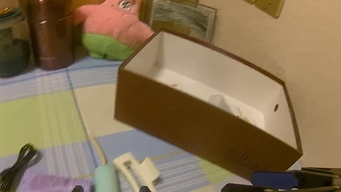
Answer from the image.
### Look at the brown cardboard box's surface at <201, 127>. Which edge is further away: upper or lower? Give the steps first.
Normal (right, down, forward): x=-0.28, y=0.55, z=-0.79
Result: Lower.

